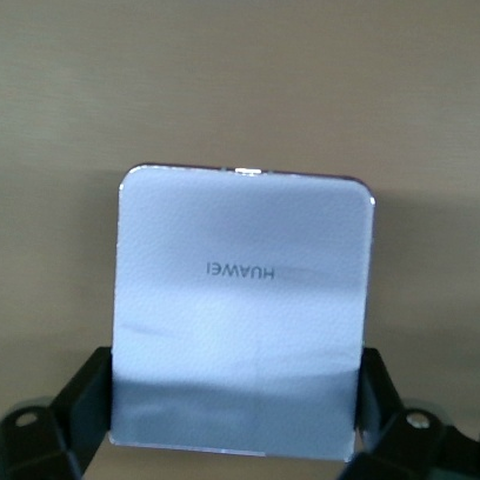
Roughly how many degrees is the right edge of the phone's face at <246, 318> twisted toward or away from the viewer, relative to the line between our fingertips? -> 1° toward the viewer
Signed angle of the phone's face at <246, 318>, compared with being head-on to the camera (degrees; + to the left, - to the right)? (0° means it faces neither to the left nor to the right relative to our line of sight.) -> 3
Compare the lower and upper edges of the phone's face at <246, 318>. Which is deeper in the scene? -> The lower edge
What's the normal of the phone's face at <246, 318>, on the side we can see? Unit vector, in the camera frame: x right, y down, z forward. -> x=-0.07, y=0.15, z=-0.99
